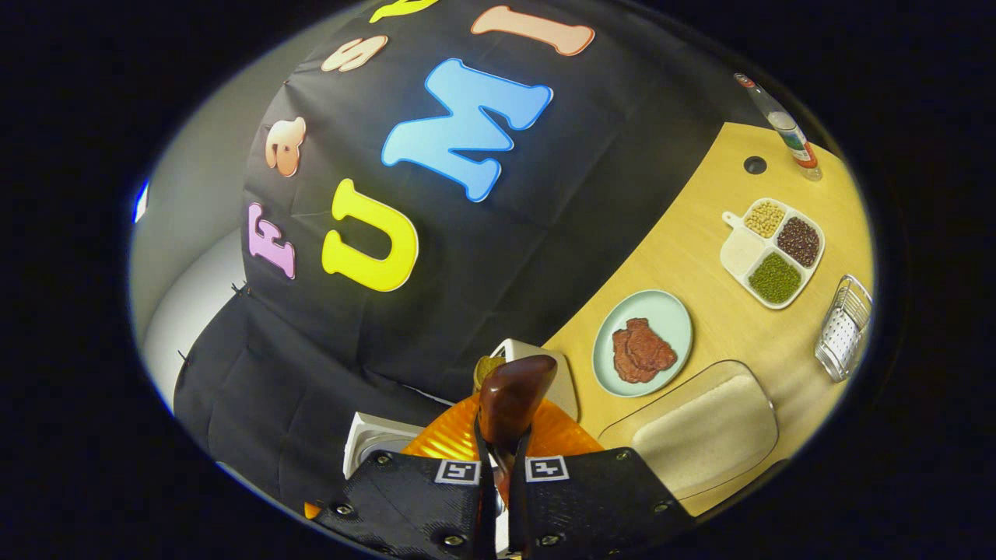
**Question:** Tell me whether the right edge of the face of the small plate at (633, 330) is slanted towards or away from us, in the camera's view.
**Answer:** towards

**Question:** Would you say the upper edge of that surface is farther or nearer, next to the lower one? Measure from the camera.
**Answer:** farther

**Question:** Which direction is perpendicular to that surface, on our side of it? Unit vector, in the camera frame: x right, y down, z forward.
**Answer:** [-0.89, -0.37, -0.28]

